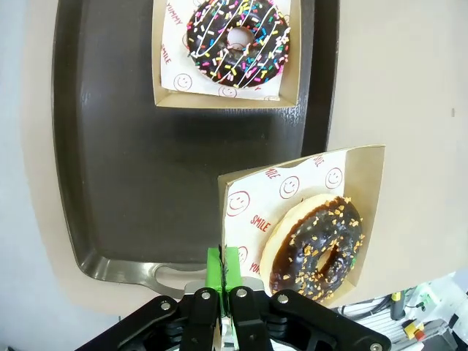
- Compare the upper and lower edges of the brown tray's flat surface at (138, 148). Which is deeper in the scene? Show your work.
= Normal (right, down, forward): (0.14, 0.32, -0.94)
Result: lower
